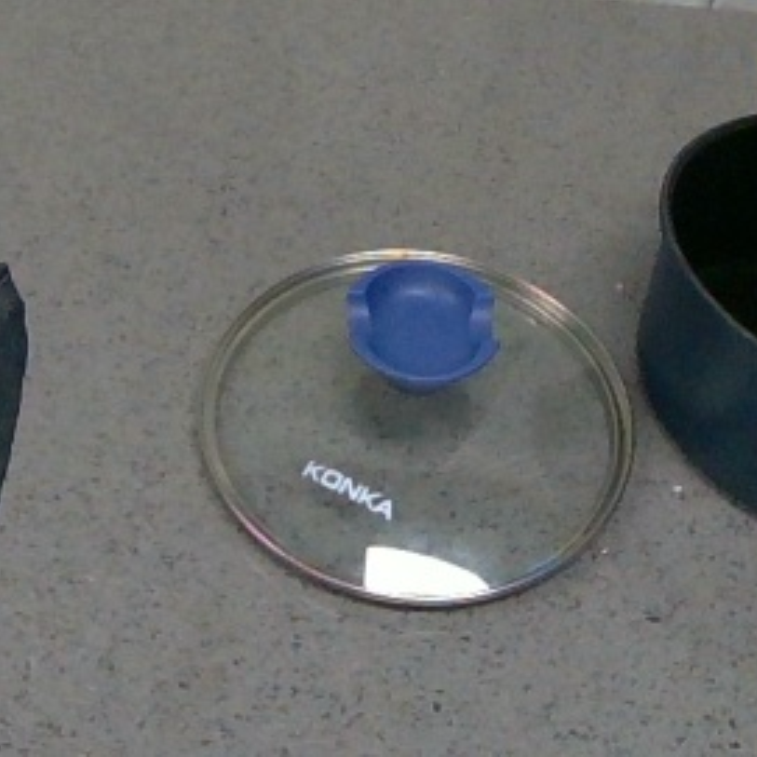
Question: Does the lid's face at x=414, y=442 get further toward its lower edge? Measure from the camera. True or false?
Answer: False

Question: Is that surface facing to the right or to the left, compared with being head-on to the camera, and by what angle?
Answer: 6° right

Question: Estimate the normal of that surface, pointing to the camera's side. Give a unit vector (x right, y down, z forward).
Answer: (0.06, -0.67, -0.74)

